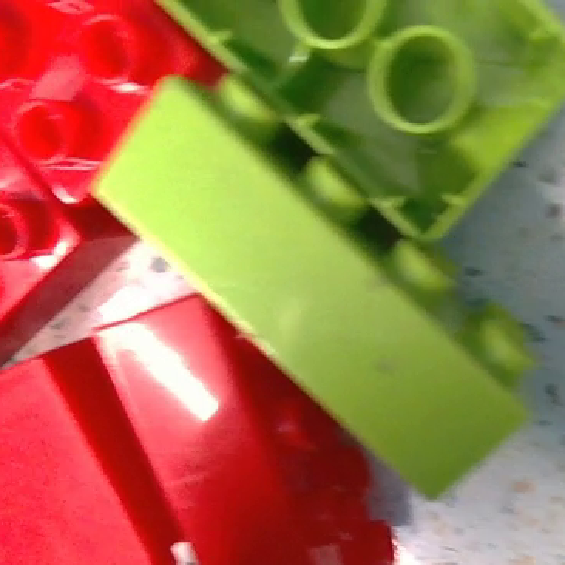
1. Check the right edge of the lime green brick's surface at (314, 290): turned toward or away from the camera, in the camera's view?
toward
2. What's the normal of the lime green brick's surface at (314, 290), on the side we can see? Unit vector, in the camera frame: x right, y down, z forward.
(-0.31, 0.12, -0.94)
